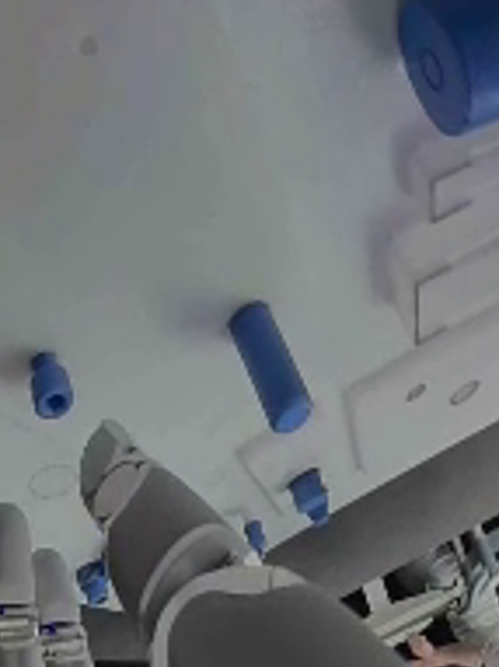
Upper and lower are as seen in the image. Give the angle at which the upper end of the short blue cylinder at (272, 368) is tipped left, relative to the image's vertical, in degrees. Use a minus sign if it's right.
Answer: 24
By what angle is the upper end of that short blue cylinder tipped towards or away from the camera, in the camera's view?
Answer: 34 deg away
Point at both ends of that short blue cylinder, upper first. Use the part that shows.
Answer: (244, 309) and (298, 429)
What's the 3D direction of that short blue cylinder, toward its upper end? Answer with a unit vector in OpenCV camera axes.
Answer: x=-0.39, y=-0.69, z=0.61
